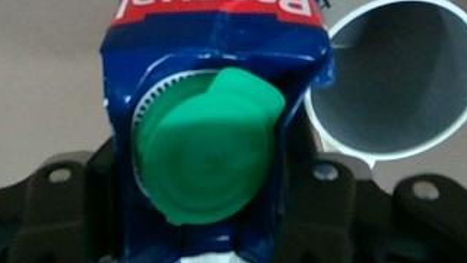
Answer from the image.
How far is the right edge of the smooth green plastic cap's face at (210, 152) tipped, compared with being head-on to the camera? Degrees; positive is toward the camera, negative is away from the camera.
-8
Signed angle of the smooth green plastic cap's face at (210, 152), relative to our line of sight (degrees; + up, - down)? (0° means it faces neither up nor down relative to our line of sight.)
-20
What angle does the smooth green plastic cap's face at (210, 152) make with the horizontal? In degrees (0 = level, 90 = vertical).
19°.
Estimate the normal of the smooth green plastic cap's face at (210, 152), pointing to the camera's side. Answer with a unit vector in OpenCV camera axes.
(0.17, 0.31, -0.94)
